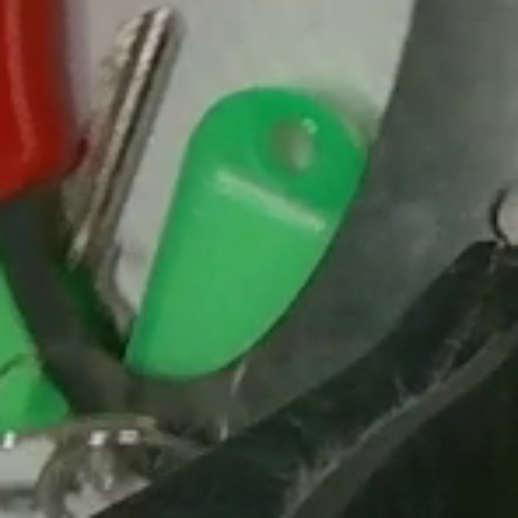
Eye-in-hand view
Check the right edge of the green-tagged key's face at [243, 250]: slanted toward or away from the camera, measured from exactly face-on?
toward
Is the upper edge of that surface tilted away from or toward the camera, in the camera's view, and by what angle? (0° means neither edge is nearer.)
toward by 6°
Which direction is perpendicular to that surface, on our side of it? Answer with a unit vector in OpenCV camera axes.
(-0.57, 0.09, -0.82)
